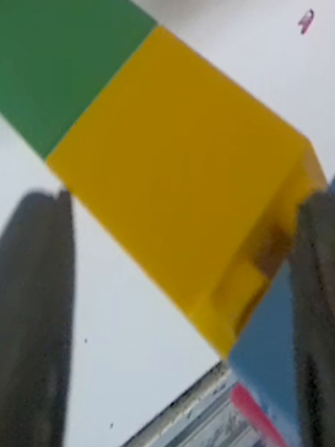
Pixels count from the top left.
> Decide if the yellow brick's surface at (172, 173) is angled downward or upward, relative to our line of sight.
upward
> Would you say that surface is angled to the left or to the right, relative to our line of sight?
to the left
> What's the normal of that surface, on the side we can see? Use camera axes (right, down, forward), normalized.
[-0.27, -0.25, -0.93]
